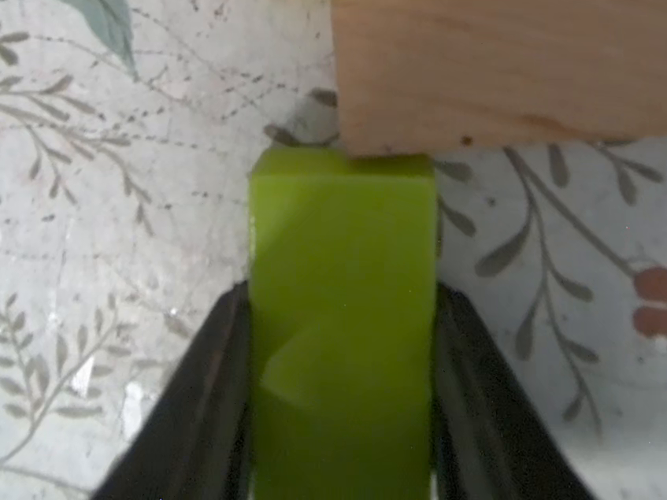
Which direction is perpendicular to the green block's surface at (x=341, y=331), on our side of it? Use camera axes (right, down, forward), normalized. (-0.08, 0.42, -0.90)
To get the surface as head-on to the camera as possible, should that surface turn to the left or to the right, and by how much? Turn it right by 4°
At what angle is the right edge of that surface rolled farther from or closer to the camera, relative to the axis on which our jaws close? Closer by 3°
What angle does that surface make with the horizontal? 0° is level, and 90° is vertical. 1°
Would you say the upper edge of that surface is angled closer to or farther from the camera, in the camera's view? Closer
